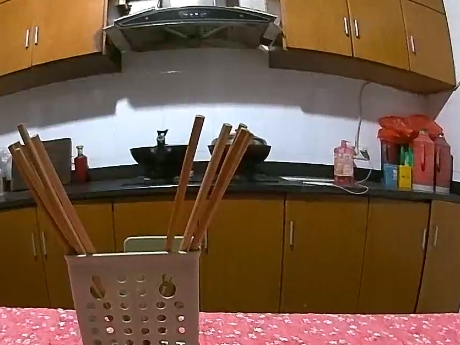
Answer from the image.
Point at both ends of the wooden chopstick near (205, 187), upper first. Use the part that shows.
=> (229, 124) and (182, 251)
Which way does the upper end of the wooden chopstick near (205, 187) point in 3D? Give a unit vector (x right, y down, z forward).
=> (0.36, -0.90, -0.26)
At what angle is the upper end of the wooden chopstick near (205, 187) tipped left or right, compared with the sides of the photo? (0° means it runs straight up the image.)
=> Right by 21 degrees.
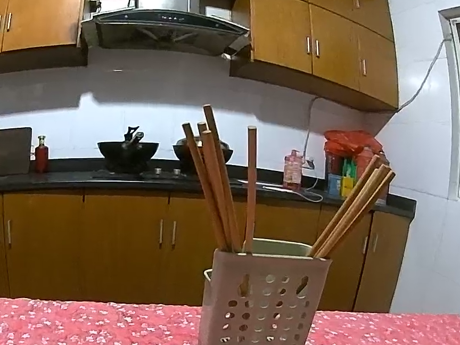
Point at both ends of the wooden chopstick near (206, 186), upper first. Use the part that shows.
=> (185, 123) and (225, 251)
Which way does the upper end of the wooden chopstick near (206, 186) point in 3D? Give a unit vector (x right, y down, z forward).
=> (-0.25, -0.94, -0.24)
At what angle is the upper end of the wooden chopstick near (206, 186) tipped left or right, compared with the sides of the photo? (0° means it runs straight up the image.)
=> Left by 17 degrees.
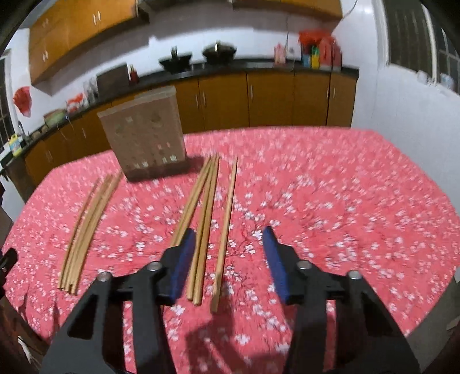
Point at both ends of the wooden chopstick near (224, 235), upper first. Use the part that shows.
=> (236, 157) and (213, 312)
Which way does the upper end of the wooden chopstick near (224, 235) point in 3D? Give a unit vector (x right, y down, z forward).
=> (0.10, -0.64, 0.76)
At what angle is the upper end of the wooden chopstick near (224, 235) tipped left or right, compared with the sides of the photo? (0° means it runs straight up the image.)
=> Right by 8 degrees.
